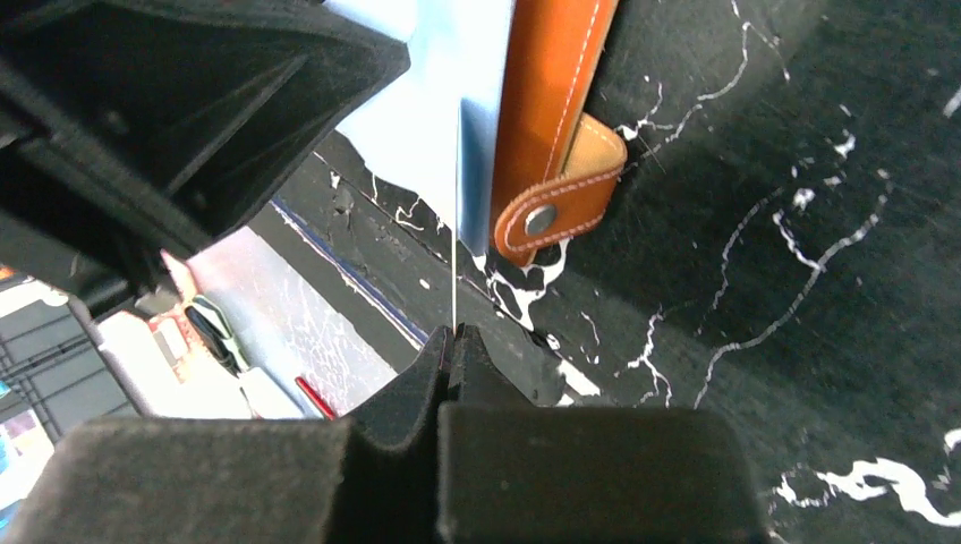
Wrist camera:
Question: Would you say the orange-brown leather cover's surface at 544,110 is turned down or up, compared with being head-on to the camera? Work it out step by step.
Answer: Normal (right, down, forward): [-0.50, 0.58, -0.64]
Result: down

